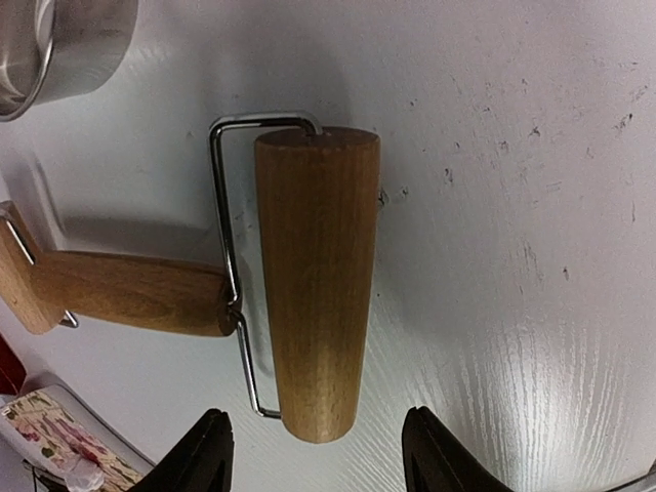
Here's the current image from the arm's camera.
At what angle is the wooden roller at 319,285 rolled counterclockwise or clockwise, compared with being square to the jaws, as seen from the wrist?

0°.

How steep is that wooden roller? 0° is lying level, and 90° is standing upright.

3°.

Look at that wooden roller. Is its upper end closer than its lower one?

Yes.

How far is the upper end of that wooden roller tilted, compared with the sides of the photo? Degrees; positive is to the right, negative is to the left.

0

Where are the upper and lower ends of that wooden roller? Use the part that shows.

319,128 and 320,442

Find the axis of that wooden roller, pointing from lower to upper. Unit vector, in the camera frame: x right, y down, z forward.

[0.01, -0.90, -0.43]

